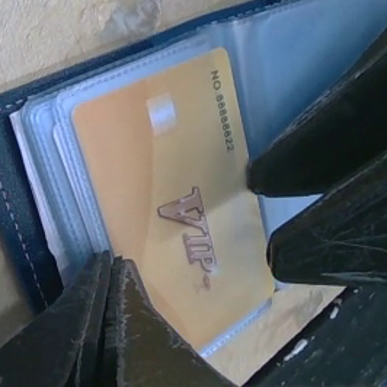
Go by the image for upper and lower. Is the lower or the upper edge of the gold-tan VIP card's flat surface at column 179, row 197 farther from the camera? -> lower
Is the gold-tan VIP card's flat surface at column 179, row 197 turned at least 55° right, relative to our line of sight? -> no
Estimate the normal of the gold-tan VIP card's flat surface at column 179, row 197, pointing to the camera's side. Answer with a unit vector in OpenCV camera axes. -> x=0.64, y=0.18, z=-0.75
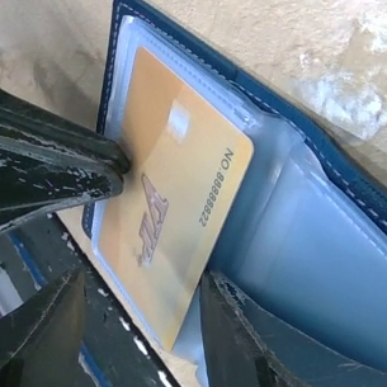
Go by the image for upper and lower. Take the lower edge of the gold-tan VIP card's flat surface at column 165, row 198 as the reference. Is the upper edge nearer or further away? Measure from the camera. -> nearer
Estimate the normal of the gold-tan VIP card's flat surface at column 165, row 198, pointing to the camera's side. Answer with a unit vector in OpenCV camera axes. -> x=-0.78, y=0.20, z=-0.60
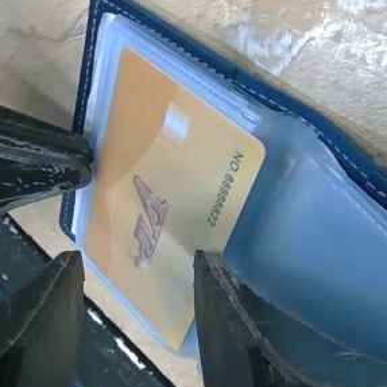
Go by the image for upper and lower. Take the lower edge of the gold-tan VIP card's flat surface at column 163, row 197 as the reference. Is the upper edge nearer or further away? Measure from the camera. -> nearer
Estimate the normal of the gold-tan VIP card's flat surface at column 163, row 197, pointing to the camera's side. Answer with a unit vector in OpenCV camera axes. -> x=-0.67, y=0.29, z=-0.68
